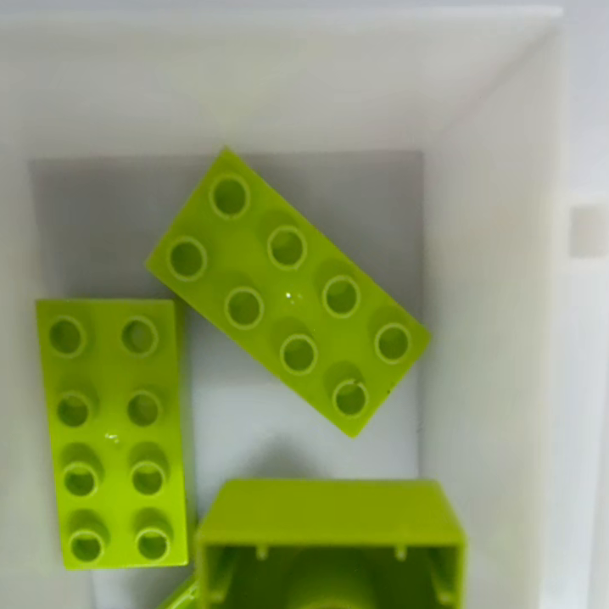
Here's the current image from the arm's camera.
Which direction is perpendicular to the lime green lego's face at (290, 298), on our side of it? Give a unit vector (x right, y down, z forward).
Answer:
(0.00, 0.03, -1.00)
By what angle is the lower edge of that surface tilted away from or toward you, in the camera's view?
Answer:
away from me by 1°
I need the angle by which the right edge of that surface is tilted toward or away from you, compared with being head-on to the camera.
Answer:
toward me by 2°
